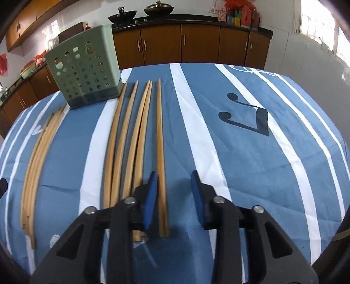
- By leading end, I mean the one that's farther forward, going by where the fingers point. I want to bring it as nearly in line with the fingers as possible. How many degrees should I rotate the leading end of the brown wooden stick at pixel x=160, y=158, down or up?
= Turn it 38 deg down.
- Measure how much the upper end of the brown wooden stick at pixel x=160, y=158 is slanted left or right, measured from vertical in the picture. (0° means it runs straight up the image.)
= 2 deg left.
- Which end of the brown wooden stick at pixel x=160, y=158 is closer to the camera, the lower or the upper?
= Lower.
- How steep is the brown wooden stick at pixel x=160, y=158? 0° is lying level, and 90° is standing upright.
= 1 deg.
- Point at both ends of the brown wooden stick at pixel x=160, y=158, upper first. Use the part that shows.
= x=159, y=78 and x=165, y=236
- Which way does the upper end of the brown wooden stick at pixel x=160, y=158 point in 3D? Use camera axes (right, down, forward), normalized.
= [-0.09, -0.79, 0.61]
